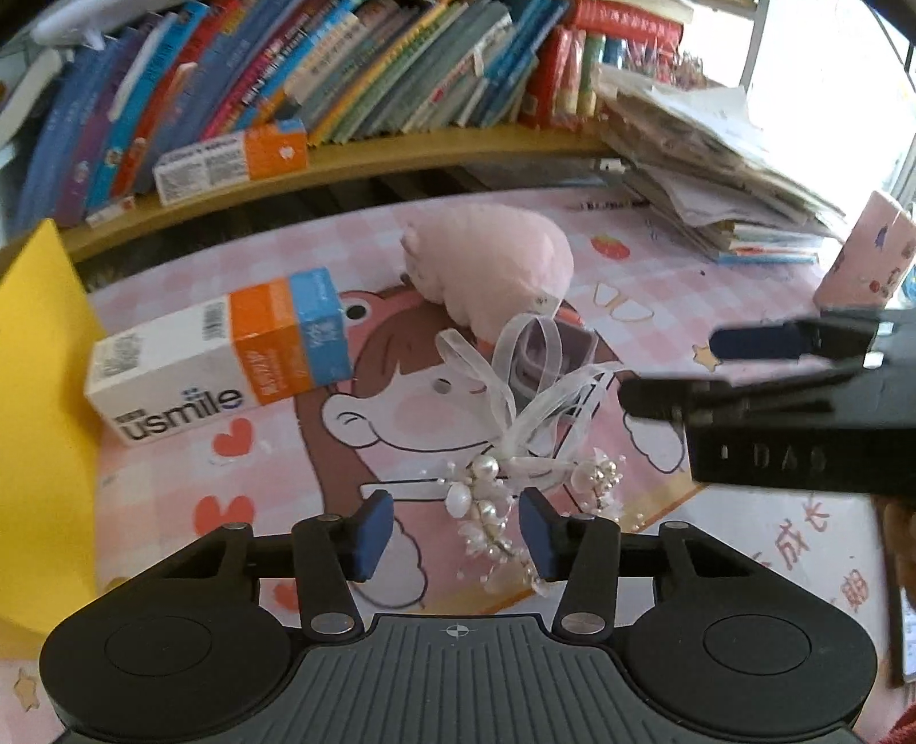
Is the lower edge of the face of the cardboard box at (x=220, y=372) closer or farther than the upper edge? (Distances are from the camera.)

farther

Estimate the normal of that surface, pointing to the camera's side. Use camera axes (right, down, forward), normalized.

x=0.41, y=0.70, z=-0.59

